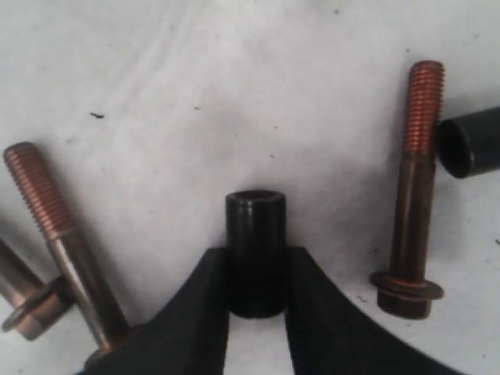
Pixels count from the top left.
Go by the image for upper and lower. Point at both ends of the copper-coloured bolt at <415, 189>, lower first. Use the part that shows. <403, 317> and <428, 61>
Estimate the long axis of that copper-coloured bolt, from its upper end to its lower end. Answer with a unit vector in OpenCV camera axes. [-0.08, 0.99, 0.08]
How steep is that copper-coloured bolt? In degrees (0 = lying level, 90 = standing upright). 2°
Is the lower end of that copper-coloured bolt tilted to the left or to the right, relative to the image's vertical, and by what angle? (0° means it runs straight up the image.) 6° to the left
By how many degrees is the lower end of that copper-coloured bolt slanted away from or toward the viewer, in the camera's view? 3° away from the viewer
